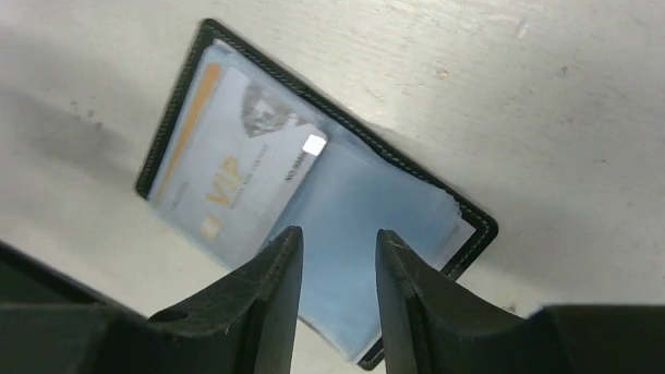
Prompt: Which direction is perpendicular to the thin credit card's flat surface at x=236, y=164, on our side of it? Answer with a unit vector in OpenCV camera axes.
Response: x=-0.35, y=0.27, z=-0.90

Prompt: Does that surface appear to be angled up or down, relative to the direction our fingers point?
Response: Up.

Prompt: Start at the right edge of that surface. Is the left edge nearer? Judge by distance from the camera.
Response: No.

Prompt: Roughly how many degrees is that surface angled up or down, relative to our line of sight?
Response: Down by 16°.

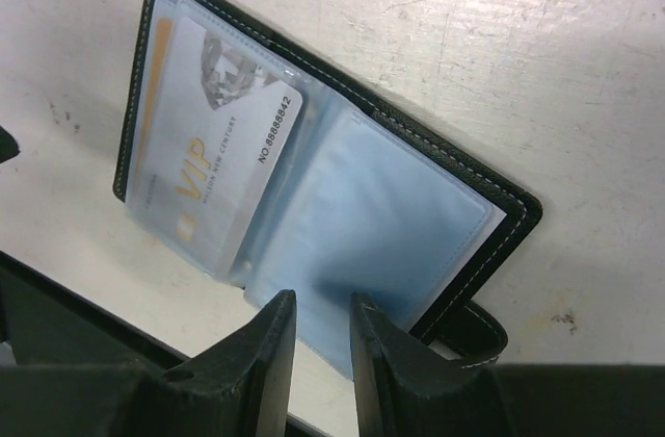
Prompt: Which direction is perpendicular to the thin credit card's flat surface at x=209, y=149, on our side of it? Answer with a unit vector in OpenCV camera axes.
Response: x=-0.45, y=0.28, z=-0.85

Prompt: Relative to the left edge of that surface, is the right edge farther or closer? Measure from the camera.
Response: Closer.

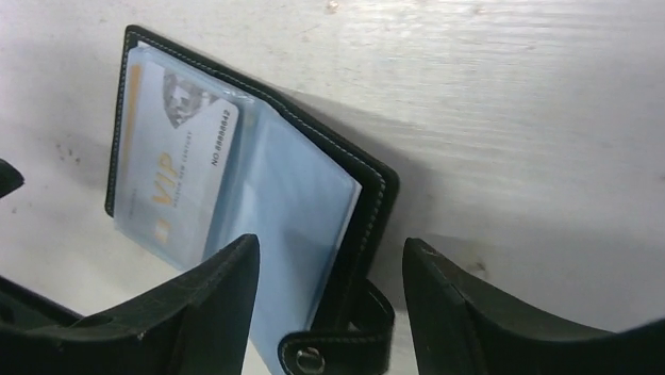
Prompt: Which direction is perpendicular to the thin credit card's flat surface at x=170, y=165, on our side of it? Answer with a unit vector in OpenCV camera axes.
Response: x=-0.47, y=0.21, z=-0.85

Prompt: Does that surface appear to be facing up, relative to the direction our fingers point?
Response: Yes.

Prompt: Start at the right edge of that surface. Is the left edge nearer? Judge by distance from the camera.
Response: No.

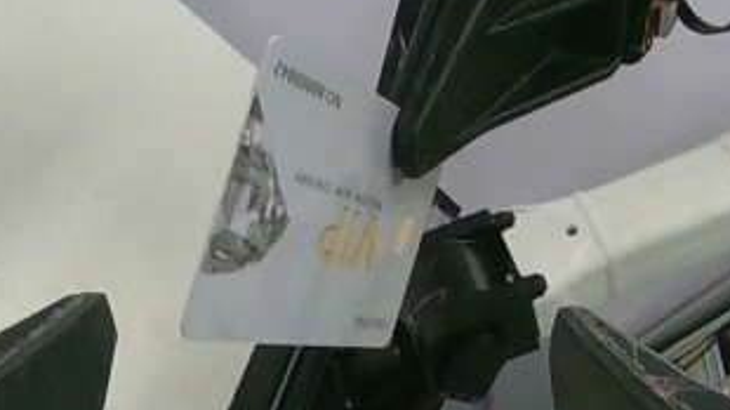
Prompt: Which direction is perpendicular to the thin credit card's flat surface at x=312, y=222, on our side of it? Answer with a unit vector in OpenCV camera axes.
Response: x=0.85, y=0.24, z=-0.46

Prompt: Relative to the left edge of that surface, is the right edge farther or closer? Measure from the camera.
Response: Farther.

